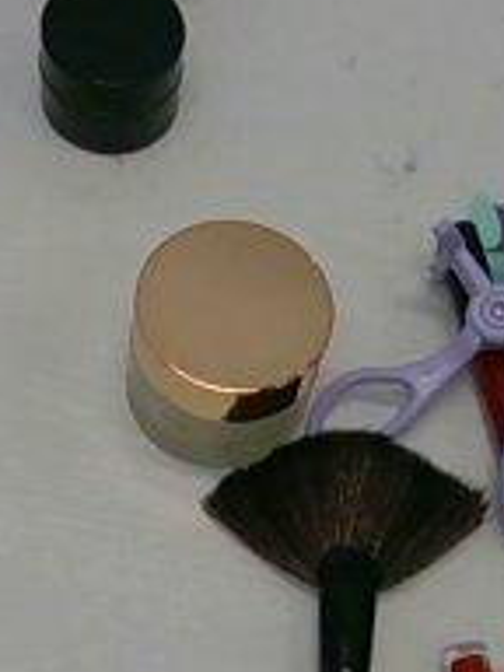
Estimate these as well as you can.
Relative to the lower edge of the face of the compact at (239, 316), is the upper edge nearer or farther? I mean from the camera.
farther
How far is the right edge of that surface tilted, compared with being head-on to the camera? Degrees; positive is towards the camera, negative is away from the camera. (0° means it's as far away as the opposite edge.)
-8
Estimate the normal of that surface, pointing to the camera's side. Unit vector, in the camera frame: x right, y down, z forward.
(0.13, -0.49, -0.86)
